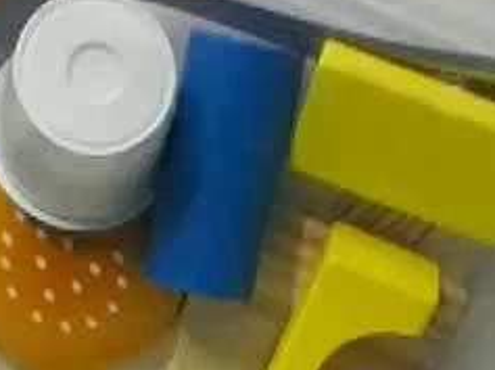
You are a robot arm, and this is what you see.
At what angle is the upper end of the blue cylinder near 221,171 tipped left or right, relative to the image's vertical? Right by 12 degrees
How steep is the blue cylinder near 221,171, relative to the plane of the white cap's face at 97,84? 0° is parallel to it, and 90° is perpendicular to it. 20 degrees
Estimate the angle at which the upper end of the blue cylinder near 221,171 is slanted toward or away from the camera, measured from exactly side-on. Toward by 3 degrees
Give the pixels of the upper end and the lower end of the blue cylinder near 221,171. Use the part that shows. 250,41 and 194,296
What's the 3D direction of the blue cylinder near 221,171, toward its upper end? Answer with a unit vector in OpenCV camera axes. (0.22, -0.97, -0.06)
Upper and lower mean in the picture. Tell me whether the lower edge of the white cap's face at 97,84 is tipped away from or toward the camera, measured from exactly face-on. Toward
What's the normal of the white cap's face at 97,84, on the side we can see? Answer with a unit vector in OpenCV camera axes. (0.17, -0.26, -0.95)
